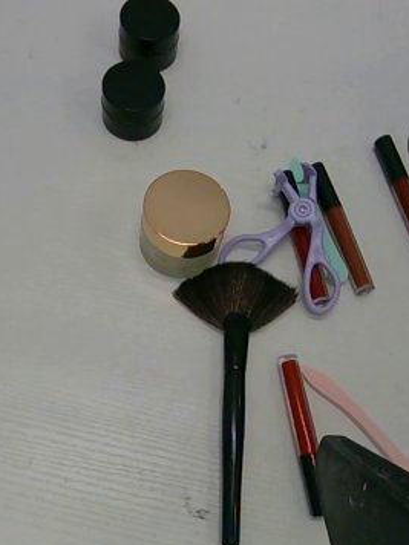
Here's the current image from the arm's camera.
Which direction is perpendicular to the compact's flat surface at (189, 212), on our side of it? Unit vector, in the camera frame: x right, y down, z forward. x=0.15, y=-0.42, z=-0.90
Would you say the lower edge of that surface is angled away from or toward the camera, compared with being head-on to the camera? Toward
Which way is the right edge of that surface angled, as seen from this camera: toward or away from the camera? Away
